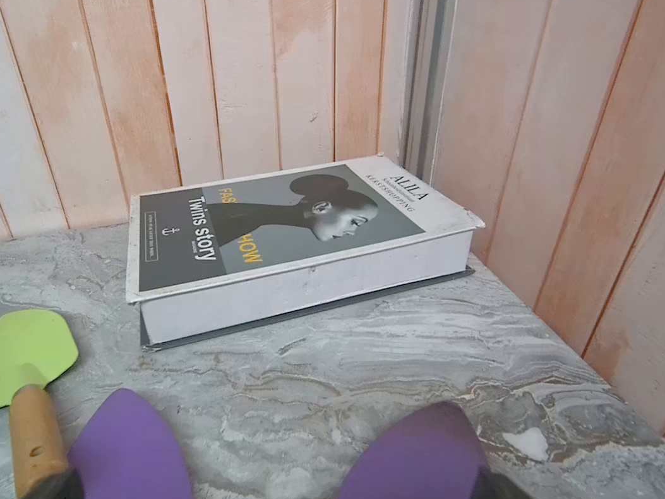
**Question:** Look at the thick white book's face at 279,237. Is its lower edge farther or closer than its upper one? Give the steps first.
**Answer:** Normal (right, down, forward): x=0.01, y=-0.86, z=-0.51
Result: Closer.

